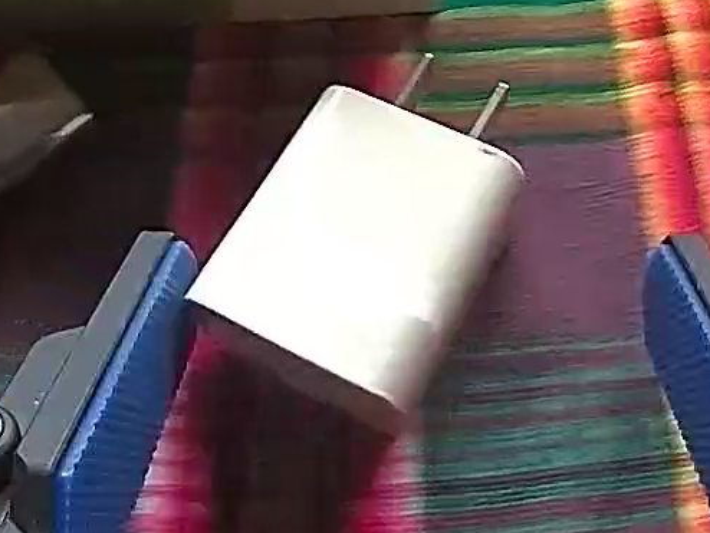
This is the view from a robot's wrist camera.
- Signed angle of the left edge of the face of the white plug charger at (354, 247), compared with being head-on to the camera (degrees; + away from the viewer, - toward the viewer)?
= 0
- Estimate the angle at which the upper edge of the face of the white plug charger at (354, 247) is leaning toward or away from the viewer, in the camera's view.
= away from the viewer by 26 degrees
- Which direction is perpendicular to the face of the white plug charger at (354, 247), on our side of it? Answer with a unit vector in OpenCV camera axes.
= [0.00, -0.42, -0.91]
